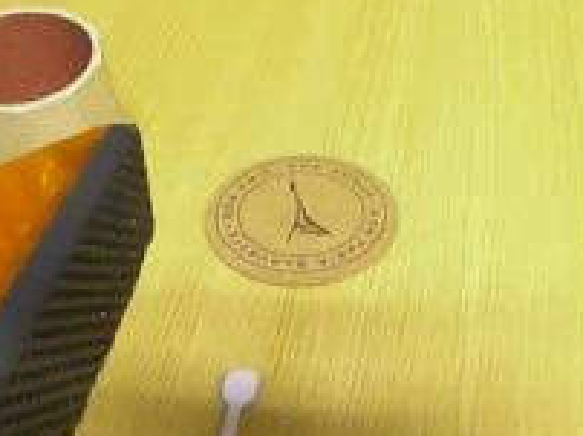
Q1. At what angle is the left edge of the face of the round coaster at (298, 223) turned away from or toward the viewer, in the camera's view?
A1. 6° away

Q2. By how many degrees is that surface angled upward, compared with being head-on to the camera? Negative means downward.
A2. 35

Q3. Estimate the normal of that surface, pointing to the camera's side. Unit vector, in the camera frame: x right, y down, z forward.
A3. [-0.09, -0.57, -0.81]

